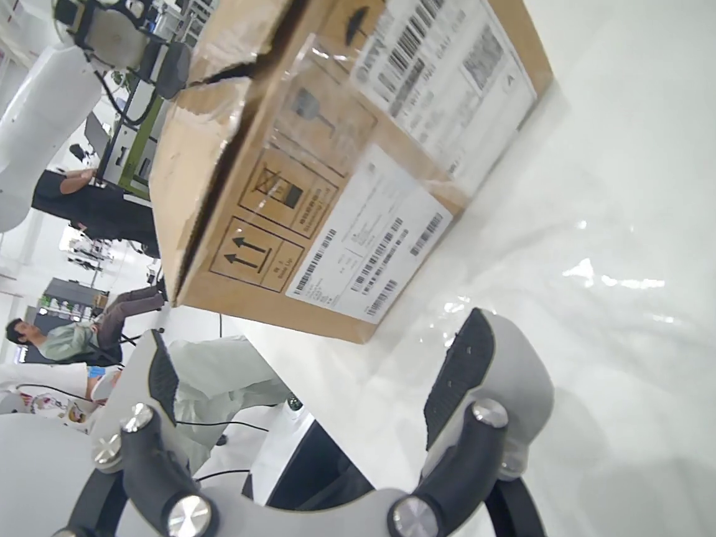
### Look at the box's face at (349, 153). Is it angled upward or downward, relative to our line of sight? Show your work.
Normal (right, down, forward): [0.52, 0.46, -0.72]
Result: down

